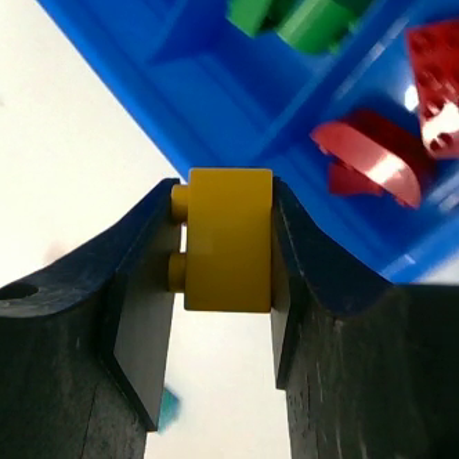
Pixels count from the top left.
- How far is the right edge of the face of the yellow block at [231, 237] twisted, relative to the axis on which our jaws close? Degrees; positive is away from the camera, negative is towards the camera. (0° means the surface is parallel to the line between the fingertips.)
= -3
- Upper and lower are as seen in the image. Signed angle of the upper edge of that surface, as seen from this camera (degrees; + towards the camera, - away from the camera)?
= 0
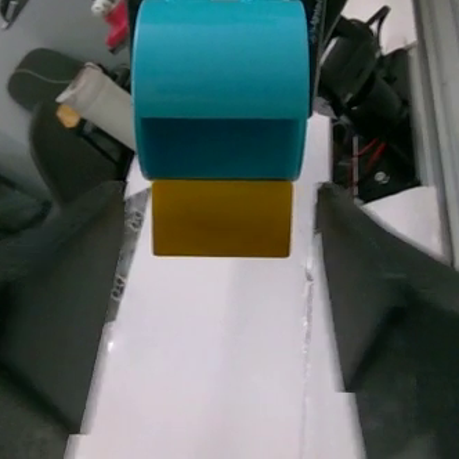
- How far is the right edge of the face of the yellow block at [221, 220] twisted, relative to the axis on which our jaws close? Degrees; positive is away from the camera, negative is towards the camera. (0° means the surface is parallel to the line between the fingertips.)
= -2
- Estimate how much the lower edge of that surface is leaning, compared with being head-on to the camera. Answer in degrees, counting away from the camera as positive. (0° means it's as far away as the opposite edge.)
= 37
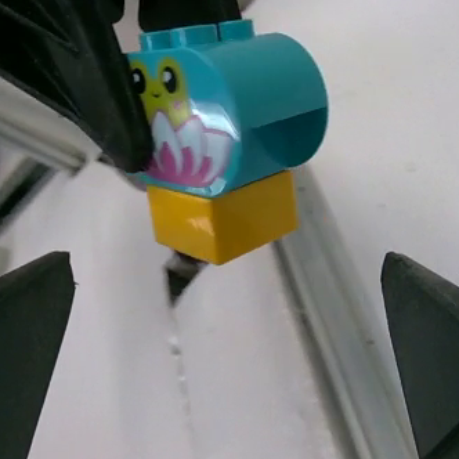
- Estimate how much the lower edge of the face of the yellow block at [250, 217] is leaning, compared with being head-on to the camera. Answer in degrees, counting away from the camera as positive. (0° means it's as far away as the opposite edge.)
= 24
